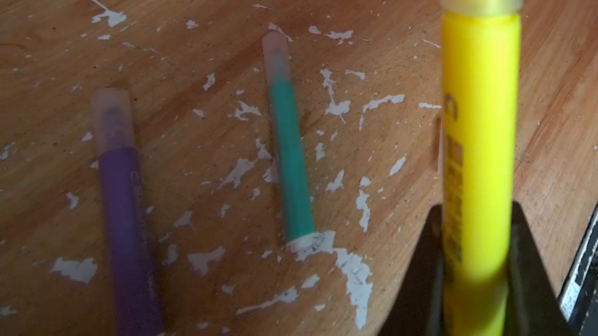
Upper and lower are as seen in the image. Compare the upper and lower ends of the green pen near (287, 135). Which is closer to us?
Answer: the lower end
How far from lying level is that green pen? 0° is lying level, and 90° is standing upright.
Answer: 0°
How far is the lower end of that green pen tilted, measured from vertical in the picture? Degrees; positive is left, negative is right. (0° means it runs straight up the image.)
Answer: -8
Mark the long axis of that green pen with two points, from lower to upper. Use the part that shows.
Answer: (303, 248) and (272, 31)
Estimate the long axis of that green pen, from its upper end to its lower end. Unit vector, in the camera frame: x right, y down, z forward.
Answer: x=0.22, y=0.96, z=-0.19
